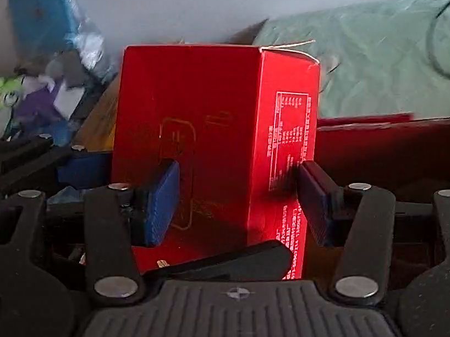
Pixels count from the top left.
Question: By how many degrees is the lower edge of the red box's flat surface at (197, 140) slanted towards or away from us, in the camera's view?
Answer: Away from us by 1 degree

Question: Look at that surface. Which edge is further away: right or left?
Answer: The left edge

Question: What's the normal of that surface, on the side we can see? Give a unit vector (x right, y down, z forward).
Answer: [-0.57, 0.08, -0.82]

